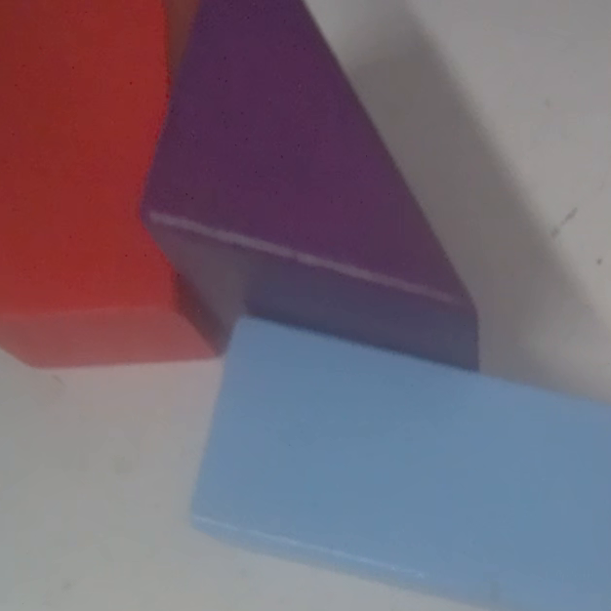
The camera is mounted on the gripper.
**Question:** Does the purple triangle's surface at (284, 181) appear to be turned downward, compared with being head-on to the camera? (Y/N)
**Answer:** N

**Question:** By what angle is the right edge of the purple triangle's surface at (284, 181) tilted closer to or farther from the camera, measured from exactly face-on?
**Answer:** 8° closer

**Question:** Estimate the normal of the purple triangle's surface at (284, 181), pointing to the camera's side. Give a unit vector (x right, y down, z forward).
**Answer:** (-0.10, -0.46, -0.88)

